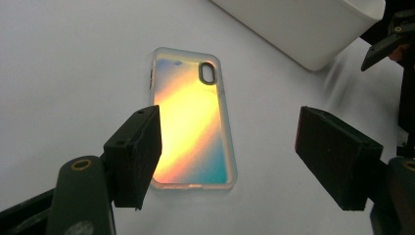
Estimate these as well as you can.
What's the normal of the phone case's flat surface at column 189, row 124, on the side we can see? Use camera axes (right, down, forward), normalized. x=0.30, y=-0.50, z=-0.81
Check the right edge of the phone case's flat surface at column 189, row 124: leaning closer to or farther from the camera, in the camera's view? farther
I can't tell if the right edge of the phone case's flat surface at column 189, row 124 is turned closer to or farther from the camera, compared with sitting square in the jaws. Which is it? farther
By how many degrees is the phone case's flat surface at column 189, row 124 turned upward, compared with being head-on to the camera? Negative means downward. 29
